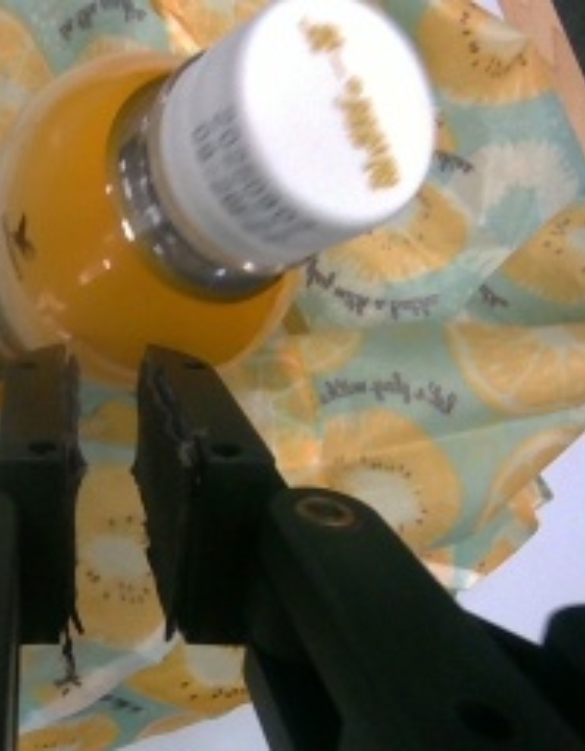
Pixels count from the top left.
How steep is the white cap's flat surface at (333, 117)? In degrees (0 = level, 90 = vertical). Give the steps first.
Normal (right, down, forward): [0.56, -0.05, -0.83]
Up: [0.62, -0.08, -0.78]
Result: 5°.
